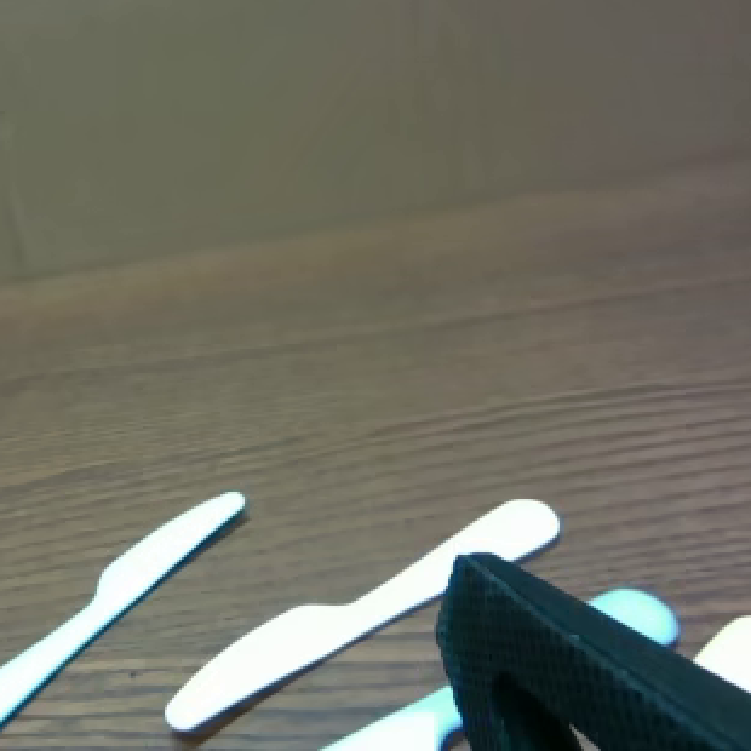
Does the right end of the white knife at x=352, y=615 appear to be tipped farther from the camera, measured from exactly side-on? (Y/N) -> Y
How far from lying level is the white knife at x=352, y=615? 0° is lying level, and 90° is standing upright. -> 0 deg
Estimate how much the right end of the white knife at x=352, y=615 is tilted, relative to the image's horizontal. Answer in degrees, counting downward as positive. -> -28
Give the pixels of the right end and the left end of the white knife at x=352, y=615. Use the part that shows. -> x=552, y=509 and x=163, y=712
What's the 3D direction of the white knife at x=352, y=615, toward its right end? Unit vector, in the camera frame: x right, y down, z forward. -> x=0.77, y=-0.37, z=0.52
